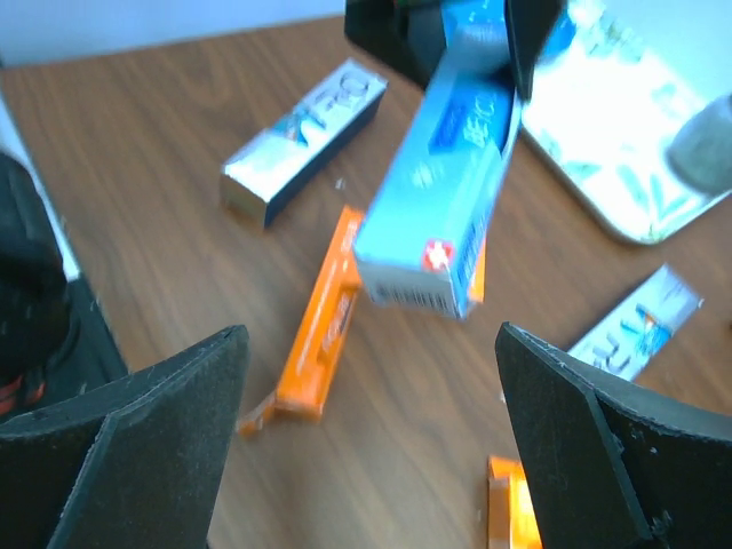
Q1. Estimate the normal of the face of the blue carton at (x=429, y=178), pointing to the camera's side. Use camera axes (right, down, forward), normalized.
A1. [-0.15, -0.58, -0.80]

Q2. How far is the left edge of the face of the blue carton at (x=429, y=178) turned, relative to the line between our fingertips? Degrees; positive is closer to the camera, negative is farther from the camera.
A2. -7

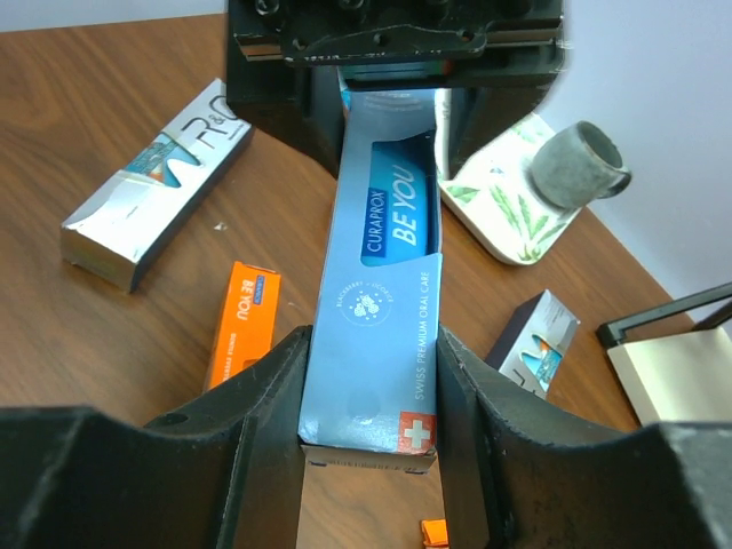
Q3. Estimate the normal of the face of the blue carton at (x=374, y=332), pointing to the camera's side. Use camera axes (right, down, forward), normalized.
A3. [-0.01, -0.56, -0.83]

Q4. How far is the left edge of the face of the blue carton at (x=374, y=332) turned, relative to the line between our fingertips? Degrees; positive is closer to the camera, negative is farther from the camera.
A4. 1

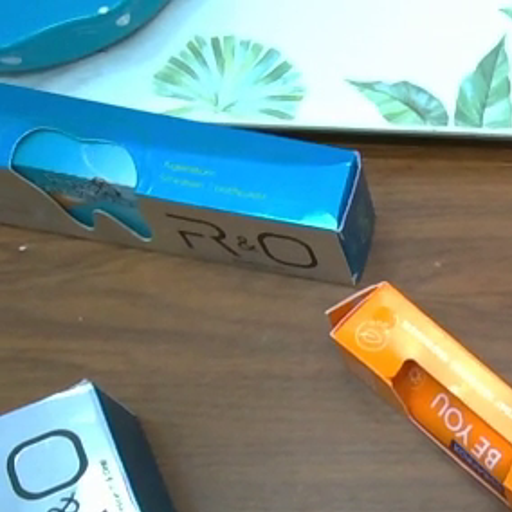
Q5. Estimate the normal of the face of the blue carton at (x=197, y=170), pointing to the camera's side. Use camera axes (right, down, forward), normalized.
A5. [-0.28, -0.44, -0.85]

